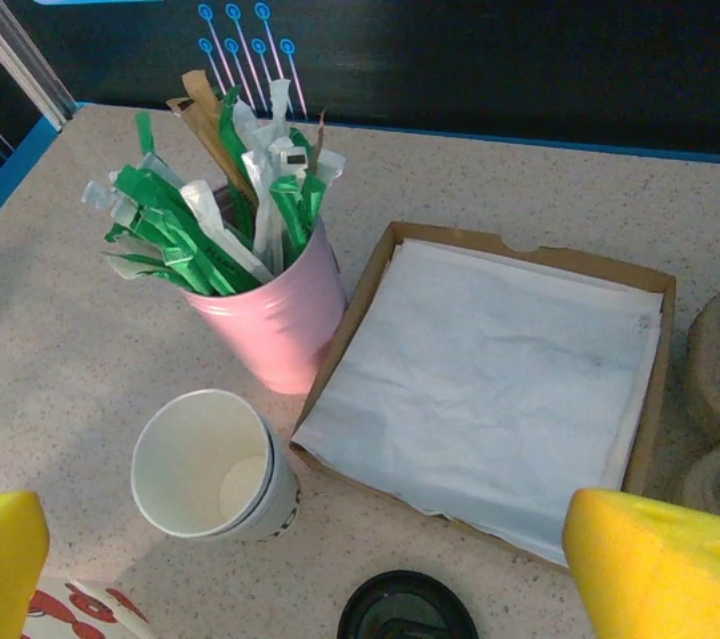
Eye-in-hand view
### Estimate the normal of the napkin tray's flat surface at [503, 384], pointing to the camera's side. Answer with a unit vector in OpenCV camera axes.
[-0.20, -0.48, -0.86]

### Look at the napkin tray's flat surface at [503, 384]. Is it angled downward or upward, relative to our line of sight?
Up

